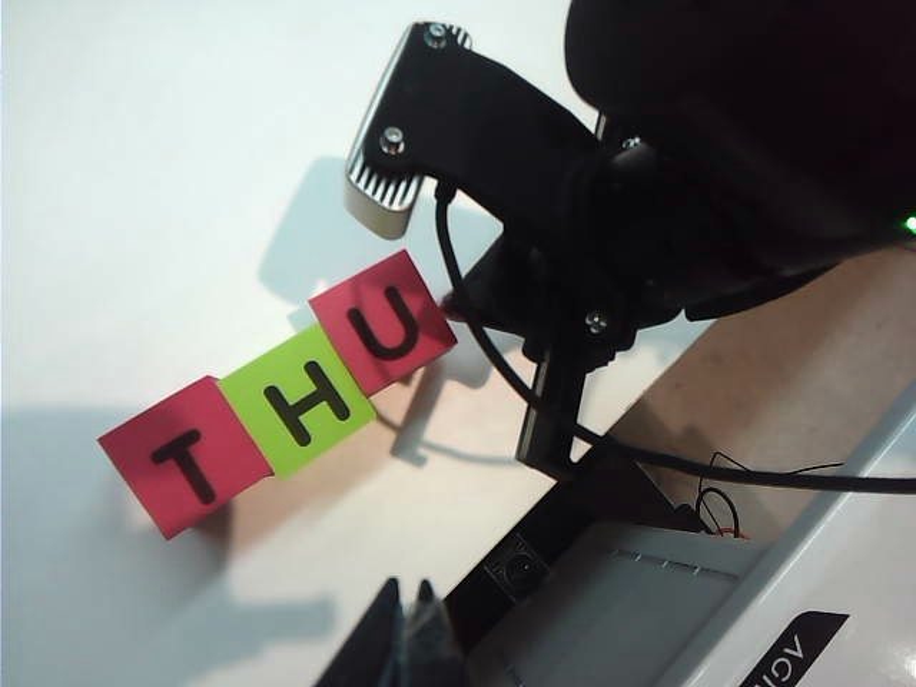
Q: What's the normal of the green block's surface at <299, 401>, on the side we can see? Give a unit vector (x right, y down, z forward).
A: (0.19, -0.11, -0.98)
